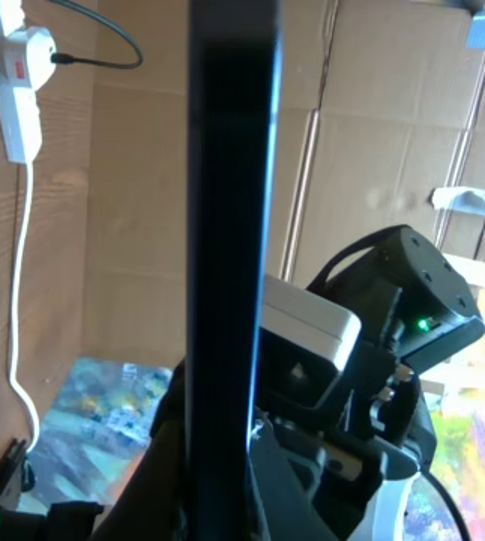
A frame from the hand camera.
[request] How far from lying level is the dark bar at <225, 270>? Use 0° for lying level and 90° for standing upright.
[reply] 6°.
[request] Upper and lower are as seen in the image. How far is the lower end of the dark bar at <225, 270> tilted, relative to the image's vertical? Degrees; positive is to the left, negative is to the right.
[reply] 1
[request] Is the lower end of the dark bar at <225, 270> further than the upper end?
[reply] Yes.
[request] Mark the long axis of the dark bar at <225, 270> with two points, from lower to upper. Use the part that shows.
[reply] <218, 540> and <231, 0>
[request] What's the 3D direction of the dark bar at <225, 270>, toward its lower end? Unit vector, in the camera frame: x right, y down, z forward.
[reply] [-0.04, 0.93, 0.36]
